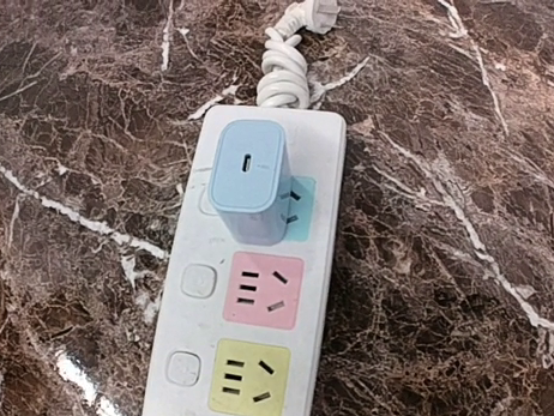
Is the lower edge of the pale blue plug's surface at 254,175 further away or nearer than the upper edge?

nearer

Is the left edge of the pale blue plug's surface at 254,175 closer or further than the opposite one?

further

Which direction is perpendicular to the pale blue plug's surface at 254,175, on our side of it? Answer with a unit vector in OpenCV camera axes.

[-0.11, -0.39, -0.91]

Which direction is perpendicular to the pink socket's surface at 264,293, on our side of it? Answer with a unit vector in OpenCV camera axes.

[-0.10, -0.39, -0.92]

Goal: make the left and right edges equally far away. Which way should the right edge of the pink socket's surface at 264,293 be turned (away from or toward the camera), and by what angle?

turn it 8° away from the camera

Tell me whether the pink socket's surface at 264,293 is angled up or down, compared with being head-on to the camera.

up

